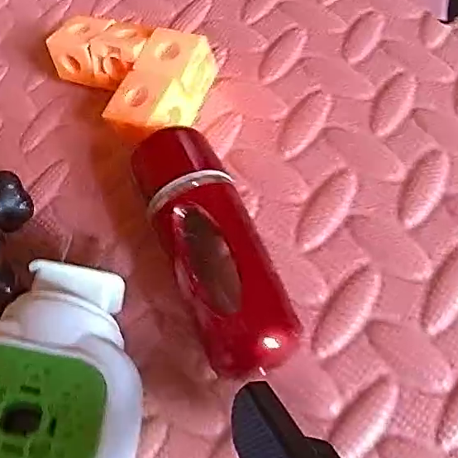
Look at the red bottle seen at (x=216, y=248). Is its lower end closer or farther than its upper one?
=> Closer.
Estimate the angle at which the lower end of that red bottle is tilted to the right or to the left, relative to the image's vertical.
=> 24 deg right.
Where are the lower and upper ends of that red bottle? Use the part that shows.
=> (x=267, y=369) and (x=158, y=130)
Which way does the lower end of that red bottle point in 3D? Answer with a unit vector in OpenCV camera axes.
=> x=0.41, y=0.84, z=-0.35
